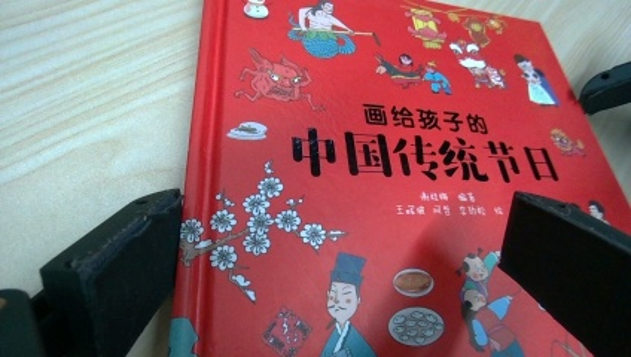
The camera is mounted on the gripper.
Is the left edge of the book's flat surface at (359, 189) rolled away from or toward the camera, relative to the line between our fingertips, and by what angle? Toward by 12 degrees
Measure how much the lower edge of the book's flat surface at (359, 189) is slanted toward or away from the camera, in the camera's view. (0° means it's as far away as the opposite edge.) Toward by 24 degrees
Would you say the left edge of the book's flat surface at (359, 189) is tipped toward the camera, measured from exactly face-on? Yes
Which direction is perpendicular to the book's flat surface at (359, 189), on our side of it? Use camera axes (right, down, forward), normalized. (0.22, -0.41, -0.89)
